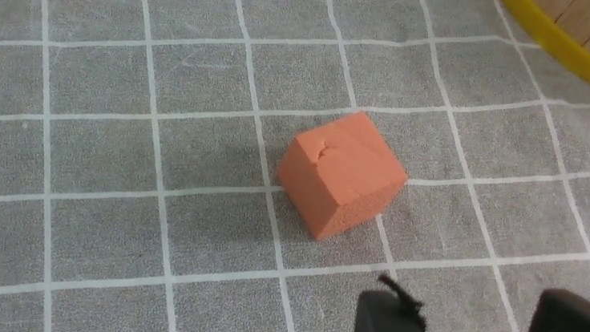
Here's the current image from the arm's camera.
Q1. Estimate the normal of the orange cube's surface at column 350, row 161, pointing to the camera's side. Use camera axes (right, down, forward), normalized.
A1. (0.23, -0.47, -0.85)

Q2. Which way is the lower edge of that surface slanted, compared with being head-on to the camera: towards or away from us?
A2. towards

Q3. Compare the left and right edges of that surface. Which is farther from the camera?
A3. right

